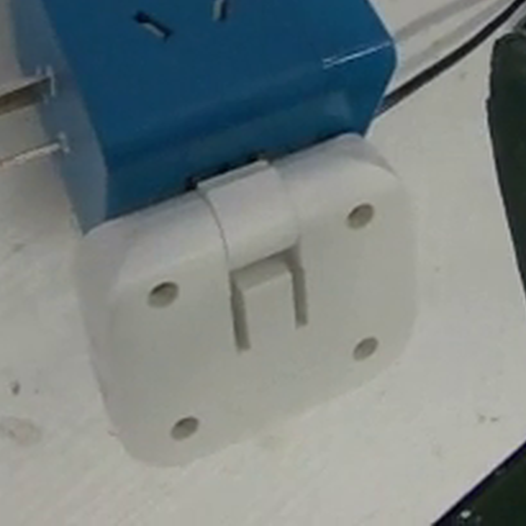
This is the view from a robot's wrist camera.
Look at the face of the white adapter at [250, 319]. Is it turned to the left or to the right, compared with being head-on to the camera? Right.
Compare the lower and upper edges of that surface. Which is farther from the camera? Lower.
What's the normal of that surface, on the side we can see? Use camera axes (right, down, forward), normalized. [0.44, 0.60, -0.67]
